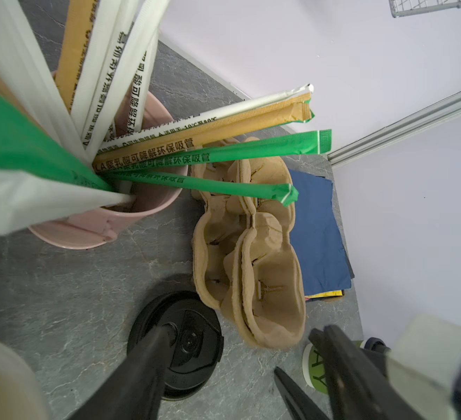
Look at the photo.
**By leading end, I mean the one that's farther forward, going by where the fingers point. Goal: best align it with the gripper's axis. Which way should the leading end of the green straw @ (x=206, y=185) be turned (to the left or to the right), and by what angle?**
Turn it right by 63°

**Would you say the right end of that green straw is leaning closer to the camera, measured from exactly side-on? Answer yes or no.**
Yes

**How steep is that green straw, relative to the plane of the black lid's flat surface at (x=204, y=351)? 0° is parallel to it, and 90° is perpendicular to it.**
50°

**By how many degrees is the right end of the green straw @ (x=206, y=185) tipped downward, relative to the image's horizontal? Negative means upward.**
8

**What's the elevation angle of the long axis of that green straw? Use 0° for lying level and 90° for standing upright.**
60°

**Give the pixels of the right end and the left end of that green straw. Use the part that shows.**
(x=297, y=197) and (x=104, y=171)

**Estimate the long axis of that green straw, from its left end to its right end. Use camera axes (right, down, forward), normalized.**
(0.87, 0.15, -0.47)

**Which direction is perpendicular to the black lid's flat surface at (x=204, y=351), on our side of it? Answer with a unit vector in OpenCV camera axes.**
(0.54, -0.39, -0.75)

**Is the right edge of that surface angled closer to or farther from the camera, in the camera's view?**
Farther

